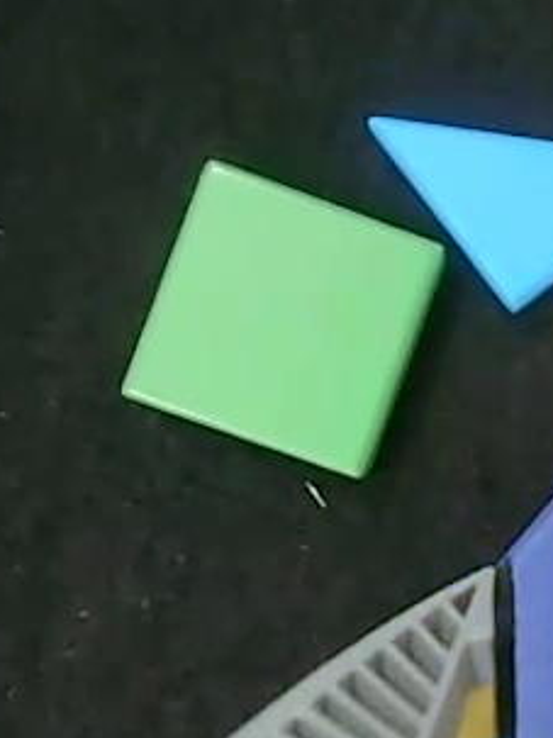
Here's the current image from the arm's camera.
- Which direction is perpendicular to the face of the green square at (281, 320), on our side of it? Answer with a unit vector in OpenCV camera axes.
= (-0.21, -0.07, -0.98)
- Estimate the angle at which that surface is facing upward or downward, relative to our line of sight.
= 7 degrees upward
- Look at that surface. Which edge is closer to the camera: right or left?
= the right edge
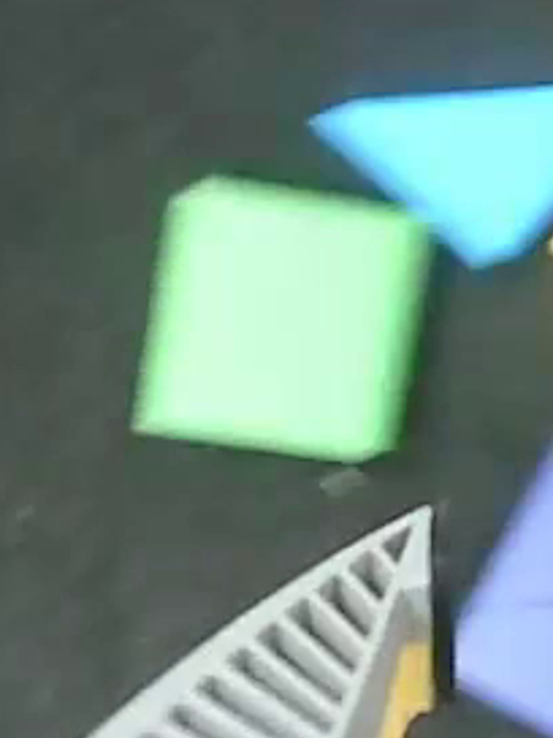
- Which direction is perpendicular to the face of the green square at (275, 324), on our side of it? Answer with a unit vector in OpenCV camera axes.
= (-0.25, 0.01, -0.97)
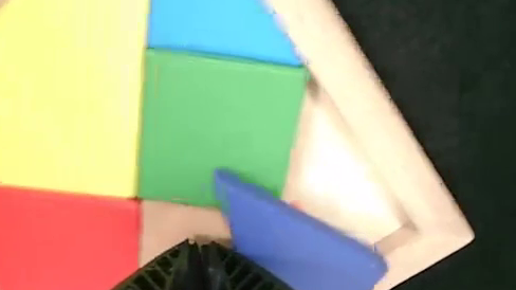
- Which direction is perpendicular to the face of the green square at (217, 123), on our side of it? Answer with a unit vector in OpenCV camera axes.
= (0.04, 0.32, -0.95)
